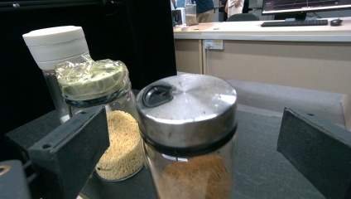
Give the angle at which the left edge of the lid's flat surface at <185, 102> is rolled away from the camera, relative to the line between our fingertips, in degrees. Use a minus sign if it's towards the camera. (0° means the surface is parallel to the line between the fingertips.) 6
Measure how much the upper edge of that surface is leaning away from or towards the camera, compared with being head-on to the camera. away by 58 degrees
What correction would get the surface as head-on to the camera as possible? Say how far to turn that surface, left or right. turn it right by 8 degrees
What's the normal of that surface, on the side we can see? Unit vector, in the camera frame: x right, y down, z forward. x=-0.10, y=-0.86, z=-0.51
